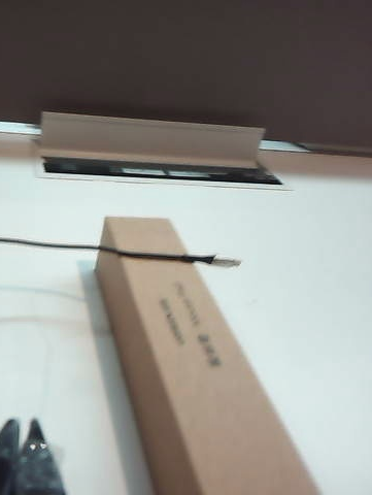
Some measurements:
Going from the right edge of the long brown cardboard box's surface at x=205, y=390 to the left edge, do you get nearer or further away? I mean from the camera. nearer
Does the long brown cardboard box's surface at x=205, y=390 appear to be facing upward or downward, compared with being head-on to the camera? up
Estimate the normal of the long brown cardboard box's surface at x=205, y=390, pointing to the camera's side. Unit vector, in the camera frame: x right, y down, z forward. x=0.24, y=-0.81, z=-0.53
